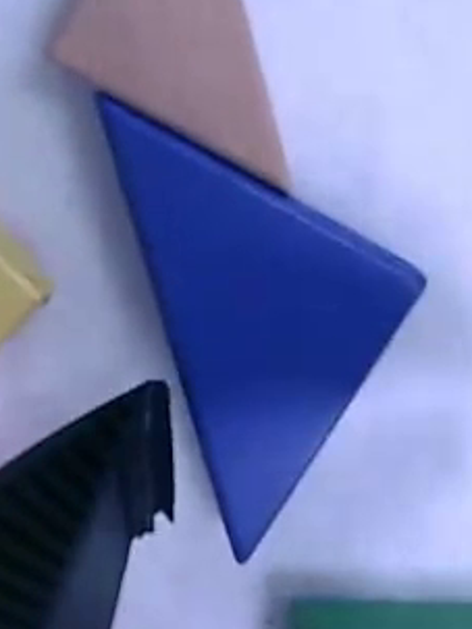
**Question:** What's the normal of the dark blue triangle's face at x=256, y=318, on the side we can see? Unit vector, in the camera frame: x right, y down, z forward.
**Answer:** [0.06, 0.29, -0.95]

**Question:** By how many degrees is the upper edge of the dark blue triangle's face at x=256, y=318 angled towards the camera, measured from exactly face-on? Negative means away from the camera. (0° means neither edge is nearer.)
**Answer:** 17

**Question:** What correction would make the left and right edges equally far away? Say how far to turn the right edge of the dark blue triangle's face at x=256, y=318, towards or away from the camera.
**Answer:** turn it towards the camera by 5 degrees

